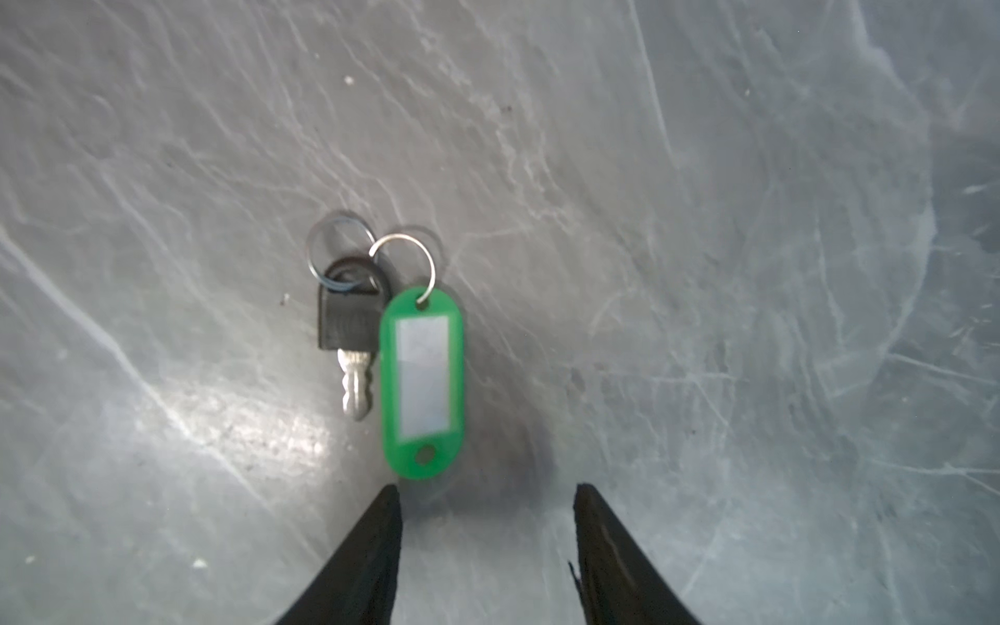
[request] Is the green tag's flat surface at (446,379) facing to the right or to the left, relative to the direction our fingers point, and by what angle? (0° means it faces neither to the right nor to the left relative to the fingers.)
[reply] right by 25 deg
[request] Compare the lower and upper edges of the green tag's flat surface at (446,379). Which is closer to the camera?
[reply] upper
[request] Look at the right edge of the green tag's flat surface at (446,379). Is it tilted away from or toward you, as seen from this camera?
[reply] away
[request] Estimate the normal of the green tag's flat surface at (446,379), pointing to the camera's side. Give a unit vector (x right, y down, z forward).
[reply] (0.44, 0.11, -0.89)
